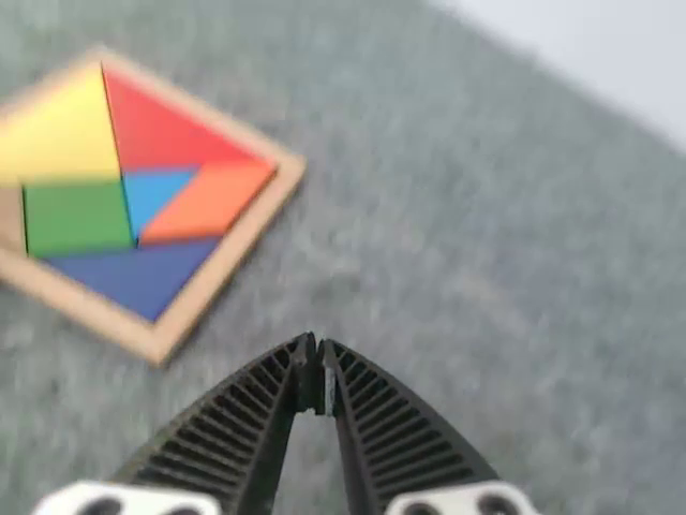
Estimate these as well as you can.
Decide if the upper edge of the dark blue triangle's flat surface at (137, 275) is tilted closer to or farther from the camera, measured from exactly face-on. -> Farther from the camera.
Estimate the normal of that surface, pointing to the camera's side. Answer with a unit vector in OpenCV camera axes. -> [0.28, -0.49, -0.83]
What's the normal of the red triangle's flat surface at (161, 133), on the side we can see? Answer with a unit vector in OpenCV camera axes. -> [0.31, -0.47, -0.83]
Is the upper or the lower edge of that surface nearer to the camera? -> The lower edge.
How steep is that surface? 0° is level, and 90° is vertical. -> 2°.
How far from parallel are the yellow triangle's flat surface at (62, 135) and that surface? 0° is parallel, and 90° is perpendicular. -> 2°.
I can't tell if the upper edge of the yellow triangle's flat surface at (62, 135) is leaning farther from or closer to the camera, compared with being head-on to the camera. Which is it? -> Farther from the camera.
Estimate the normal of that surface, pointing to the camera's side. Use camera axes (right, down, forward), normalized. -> [0.28, -0.47, -0.84]
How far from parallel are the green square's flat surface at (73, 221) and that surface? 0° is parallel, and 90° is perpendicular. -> 1°.
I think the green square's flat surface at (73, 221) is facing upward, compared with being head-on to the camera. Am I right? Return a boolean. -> True
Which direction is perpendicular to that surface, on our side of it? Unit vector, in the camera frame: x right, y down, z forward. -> [0.29, -0.48, -0.83]
